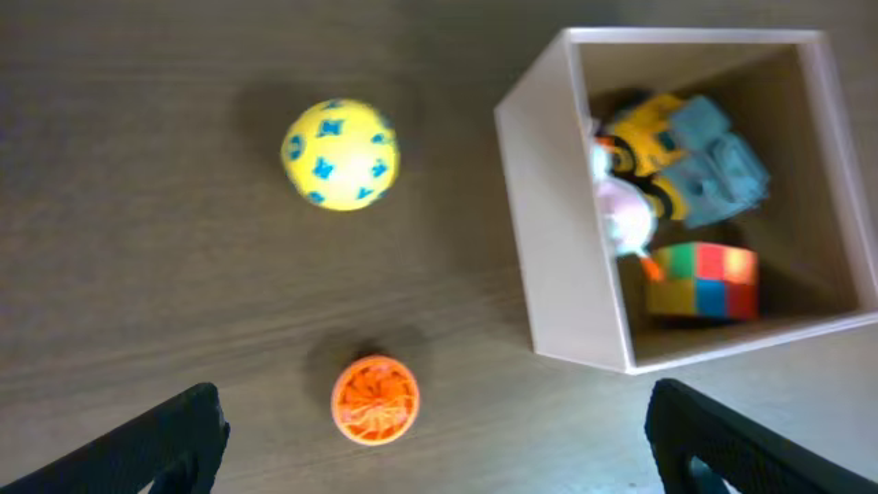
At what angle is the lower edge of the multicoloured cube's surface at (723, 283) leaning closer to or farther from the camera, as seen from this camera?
Closer by 5°.
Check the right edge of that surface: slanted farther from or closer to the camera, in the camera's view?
Farther.
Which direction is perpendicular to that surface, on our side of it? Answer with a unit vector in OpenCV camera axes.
[0.20, -0.13, -0.97]
